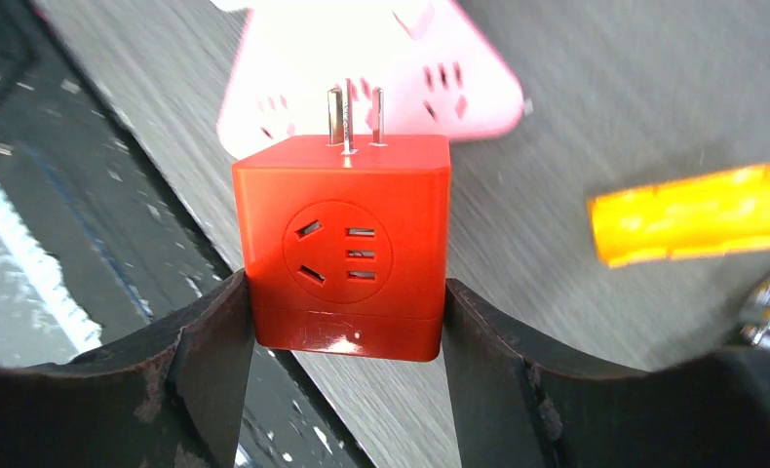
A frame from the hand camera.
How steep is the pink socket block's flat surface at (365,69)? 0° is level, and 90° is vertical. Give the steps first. Normal (right, down, forward): x=-0.15, y=0.43, z=-0.89
Up: x=-0.19, y=0.07, z=-0.98
Result: 22°
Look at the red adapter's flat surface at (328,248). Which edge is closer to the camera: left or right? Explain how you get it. Normal (right, down, forward): x=-0.11, y=0.36, z=-0.92
Result: The right edge
